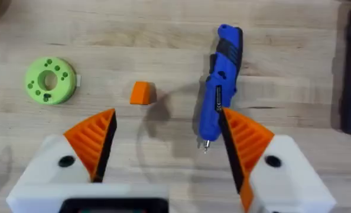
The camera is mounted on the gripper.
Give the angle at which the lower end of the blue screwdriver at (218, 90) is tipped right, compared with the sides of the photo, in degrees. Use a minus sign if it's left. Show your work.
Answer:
Ends: lower (202, 151); upper (236, 26)
Result: -15
